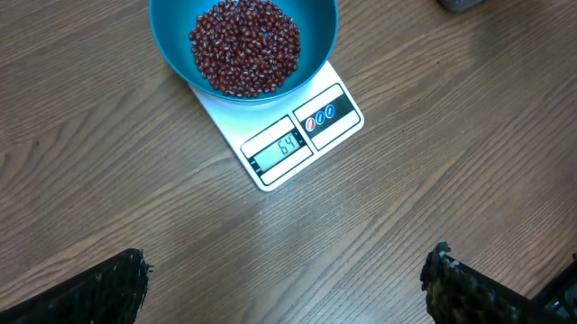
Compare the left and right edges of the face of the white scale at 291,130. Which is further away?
Right.
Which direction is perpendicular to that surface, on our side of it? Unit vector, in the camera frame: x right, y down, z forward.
x=0.19, y=-0.02, z=-0.98
